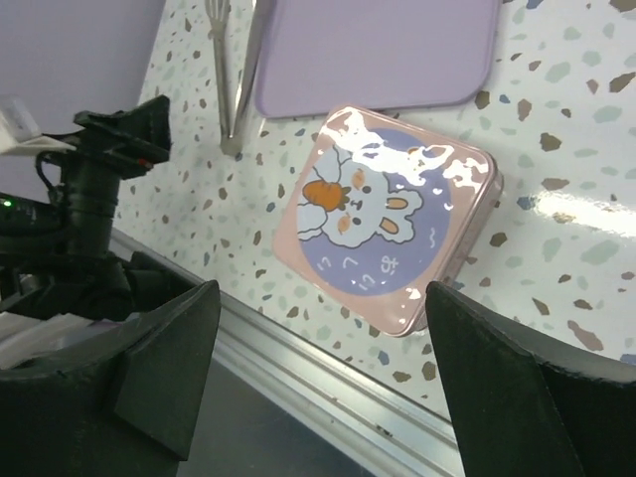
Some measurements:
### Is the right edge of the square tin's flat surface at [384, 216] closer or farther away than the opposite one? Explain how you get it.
Normal (right, down, forward): (-0.54, -0.11, -0.83)
Result: closer

